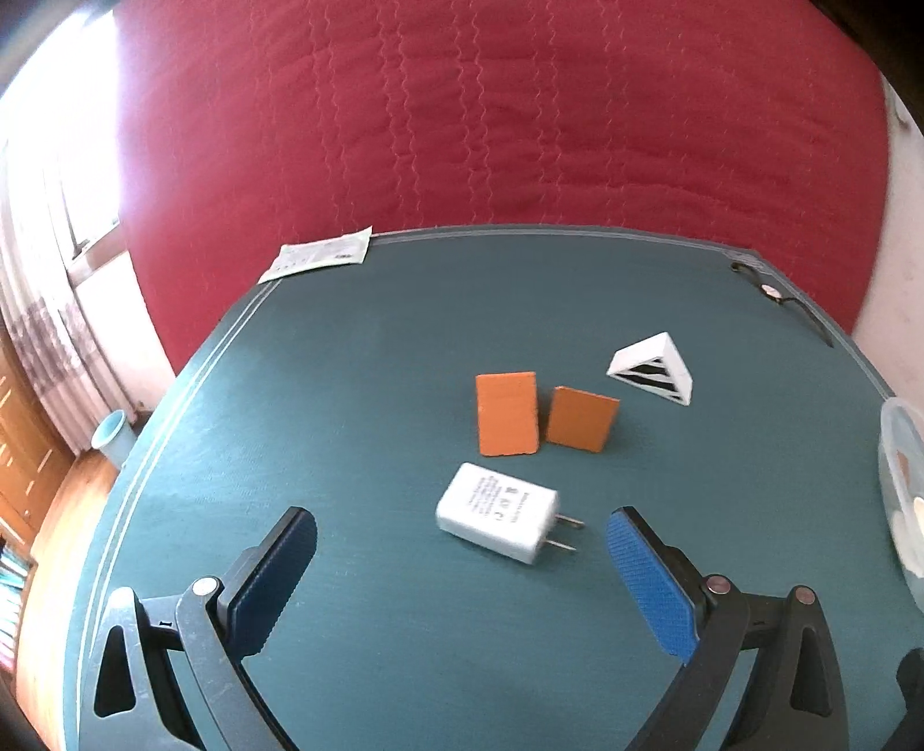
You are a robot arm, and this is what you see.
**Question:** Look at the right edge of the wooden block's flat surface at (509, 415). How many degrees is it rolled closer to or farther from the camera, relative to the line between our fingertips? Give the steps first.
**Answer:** Normal (right, down, forward): x=-0.07, y=-0.04, z=-1.00
Line between the fingertips: x=1.00, y=0.01, z=0.01
Result: 4° closer.

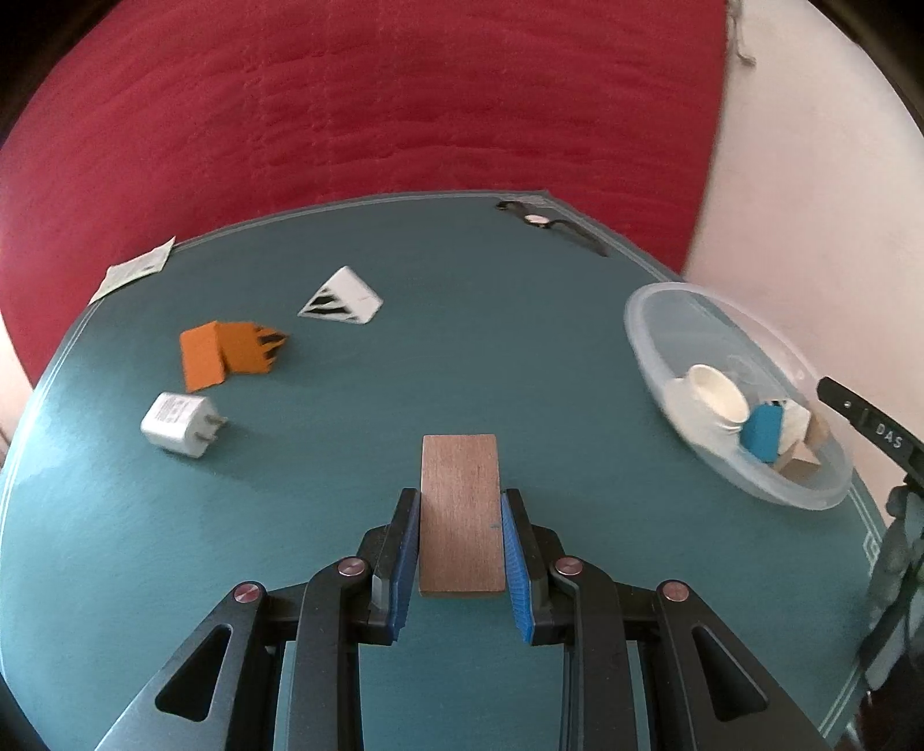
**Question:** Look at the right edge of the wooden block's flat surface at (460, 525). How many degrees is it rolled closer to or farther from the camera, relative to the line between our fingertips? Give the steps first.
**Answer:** Normal (right, down, forward): x=0.00, y=-0.63, z=-0.77
Line between the fingertips: x=1.00, y=0.01, z=0.01
Result: 1° closer.

